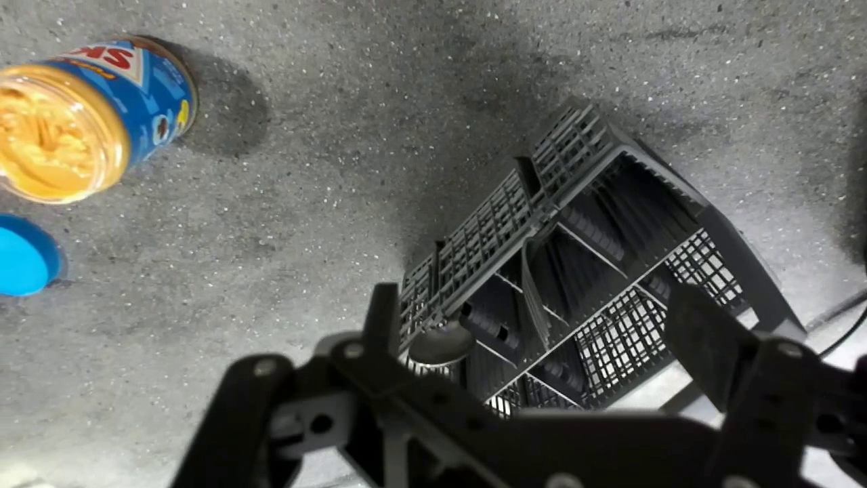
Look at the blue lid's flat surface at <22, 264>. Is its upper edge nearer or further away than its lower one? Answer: nearer
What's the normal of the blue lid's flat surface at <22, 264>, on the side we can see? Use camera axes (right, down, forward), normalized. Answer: [0.01, 0.50, -0.87]
